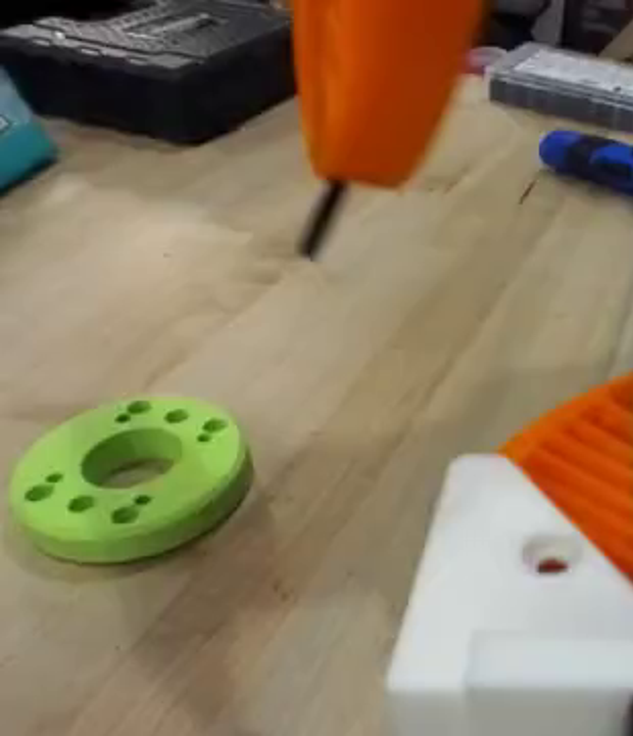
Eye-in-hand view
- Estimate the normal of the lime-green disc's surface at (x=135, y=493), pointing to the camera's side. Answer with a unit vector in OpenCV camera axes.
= x=-0.12, y=-0.78, z=-0.61
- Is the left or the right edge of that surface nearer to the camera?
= Right.
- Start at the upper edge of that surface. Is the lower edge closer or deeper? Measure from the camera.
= Closer.
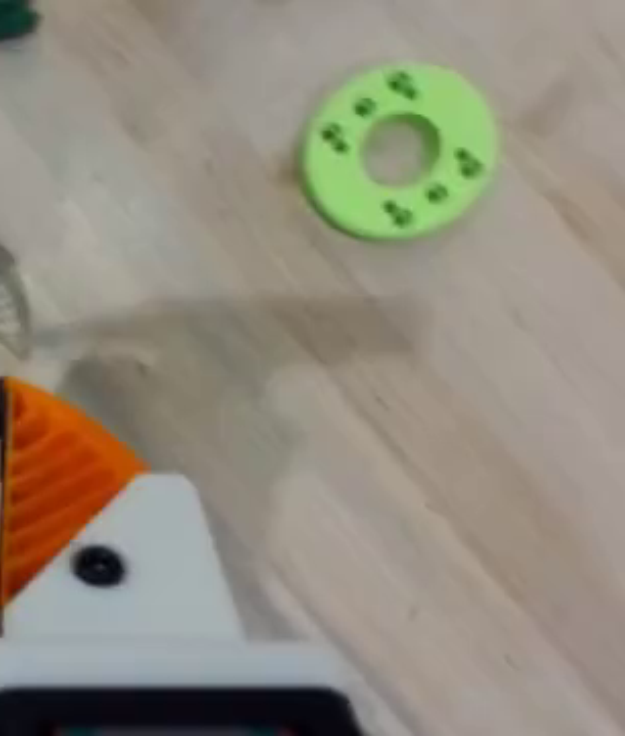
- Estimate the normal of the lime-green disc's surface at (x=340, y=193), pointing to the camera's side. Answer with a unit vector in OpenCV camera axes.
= x=0.22, y=0.10, z=-0.97
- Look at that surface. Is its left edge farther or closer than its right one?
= Closer.
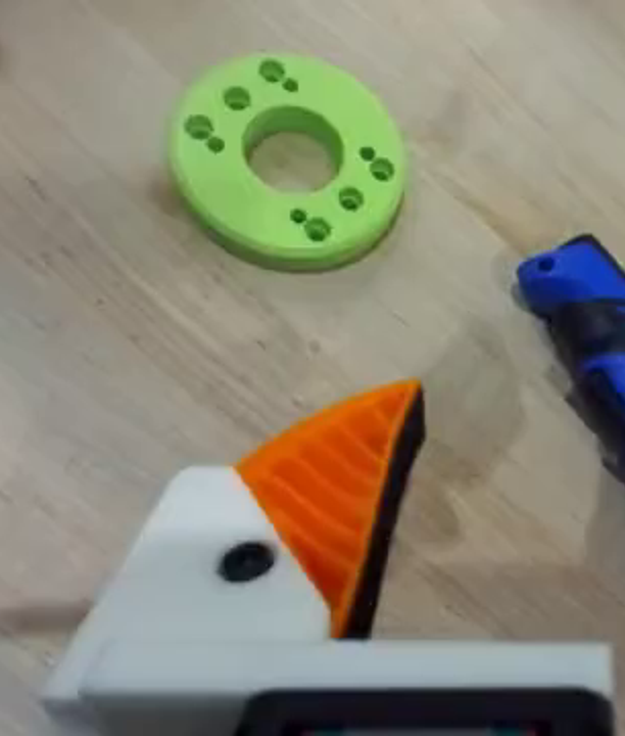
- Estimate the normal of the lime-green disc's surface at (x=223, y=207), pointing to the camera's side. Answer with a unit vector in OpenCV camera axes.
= x=0.06, y=-0.22, z=-0.97
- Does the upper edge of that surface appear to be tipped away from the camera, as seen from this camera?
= Yes.
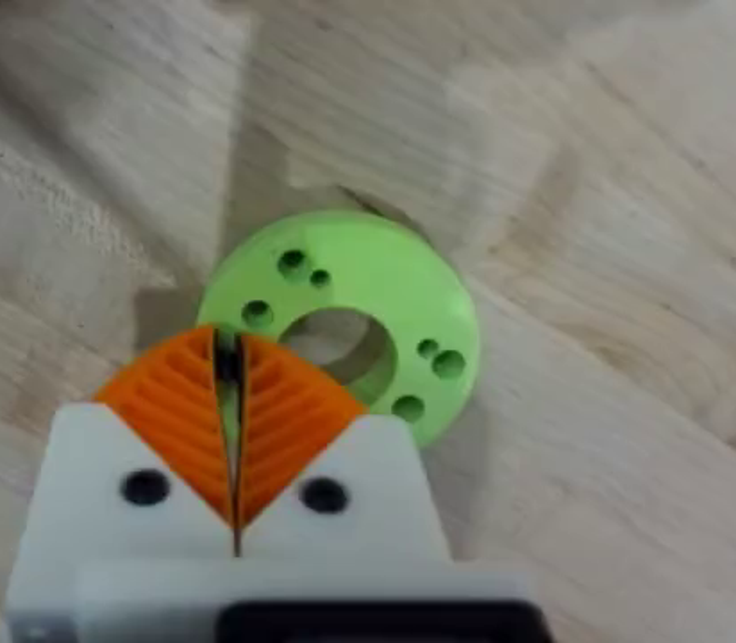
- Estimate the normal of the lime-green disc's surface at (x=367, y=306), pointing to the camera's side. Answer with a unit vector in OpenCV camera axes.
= x=0.17, y=0.39, z=-0.90
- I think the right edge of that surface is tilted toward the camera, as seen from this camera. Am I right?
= No.
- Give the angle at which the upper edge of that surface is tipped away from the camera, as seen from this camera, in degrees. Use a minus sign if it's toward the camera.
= -22
